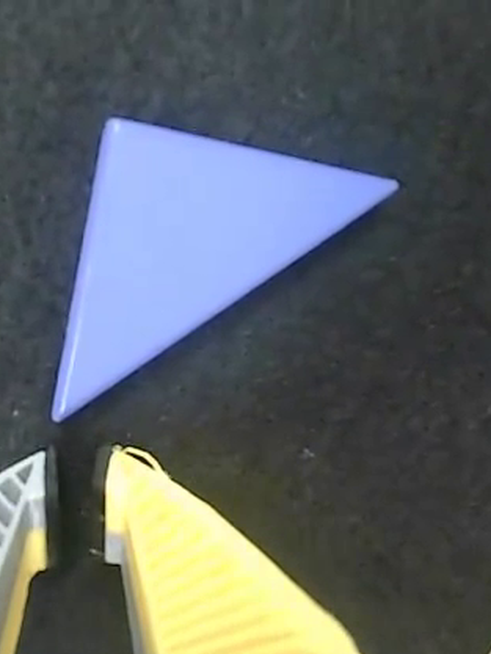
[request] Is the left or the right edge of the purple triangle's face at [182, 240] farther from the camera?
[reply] right
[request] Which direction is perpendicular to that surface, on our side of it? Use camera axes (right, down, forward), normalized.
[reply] (0.26, 0.06, -0.96)
